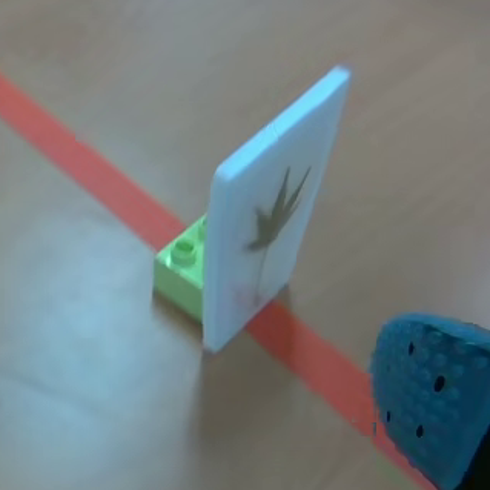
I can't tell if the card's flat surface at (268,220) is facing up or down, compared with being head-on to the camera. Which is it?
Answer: Down.
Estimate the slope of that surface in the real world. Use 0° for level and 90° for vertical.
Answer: 84 degrees.
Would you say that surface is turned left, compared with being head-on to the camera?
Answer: No.
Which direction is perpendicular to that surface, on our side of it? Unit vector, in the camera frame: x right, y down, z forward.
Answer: x=0.79, y=0.50, z=-0.35
